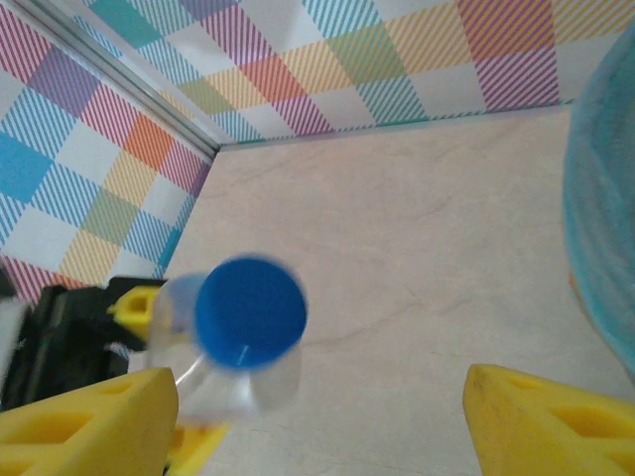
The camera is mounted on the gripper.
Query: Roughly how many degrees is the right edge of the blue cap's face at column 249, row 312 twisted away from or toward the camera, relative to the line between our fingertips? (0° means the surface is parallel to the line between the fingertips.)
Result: away by 16°
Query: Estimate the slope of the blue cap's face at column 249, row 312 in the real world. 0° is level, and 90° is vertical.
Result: 47°
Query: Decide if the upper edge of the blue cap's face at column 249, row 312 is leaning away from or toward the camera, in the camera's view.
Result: away
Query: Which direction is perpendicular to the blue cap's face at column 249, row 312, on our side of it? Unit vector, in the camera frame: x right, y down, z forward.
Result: [0.27, -0.48, -0.84]
